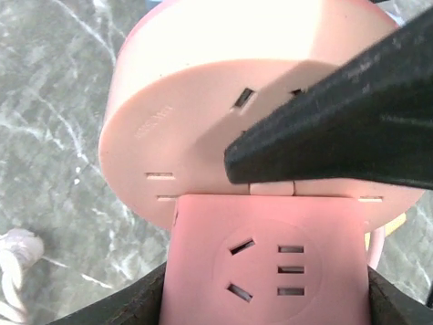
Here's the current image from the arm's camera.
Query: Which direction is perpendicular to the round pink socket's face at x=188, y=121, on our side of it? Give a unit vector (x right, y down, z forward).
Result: [-0.10, 0.77, -0.63]
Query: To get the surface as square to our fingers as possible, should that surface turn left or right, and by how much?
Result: turn it left by 1°
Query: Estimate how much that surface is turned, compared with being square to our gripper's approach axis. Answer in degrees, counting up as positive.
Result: -8
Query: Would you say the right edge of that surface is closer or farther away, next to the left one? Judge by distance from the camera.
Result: closer
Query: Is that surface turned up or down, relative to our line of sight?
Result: down
